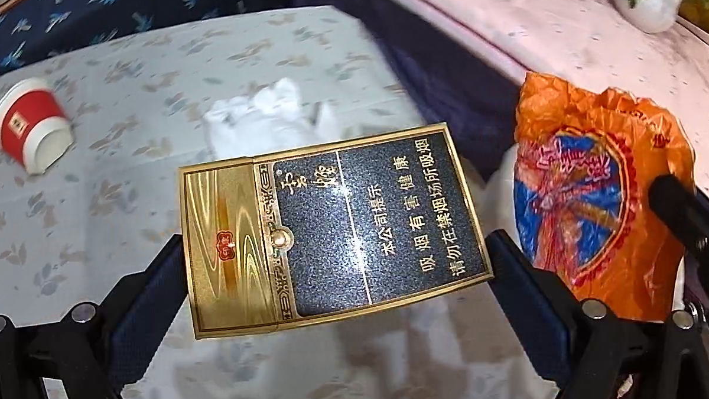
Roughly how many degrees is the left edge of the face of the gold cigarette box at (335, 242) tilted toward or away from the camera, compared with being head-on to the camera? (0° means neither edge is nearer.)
1 deg toward the camera

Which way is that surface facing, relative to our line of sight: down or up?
Up

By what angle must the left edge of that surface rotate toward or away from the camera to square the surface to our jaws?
0 deg

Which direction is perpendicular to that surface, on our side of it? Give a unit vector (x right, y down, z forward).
(0.06, -0.28, -0.96)

